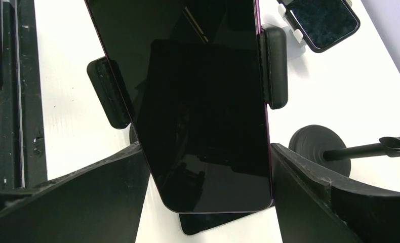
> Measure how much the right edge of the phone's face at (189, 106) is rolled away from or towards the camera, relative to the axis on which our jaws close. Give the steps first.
Normal (right, down, forward): (-0.12, 0.47, -0.87)
Line between the fingertips: (1.00, 0.01, -0.05)
Result: Towards the camera by 4 deg.
